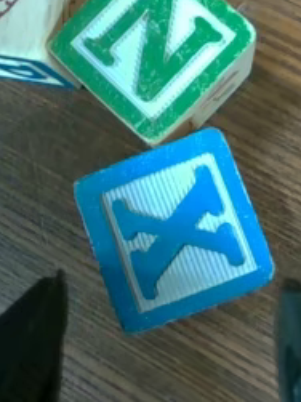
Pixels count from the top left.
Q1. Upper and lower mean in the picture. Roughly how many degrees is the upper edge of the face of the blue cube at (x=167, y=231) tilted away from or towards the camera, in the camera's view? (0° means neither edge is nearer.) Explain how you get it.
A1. Normal (right, down, forward): x=-0.16, y=0.01, z=-0.99
Result: Towards the camera by 4°.

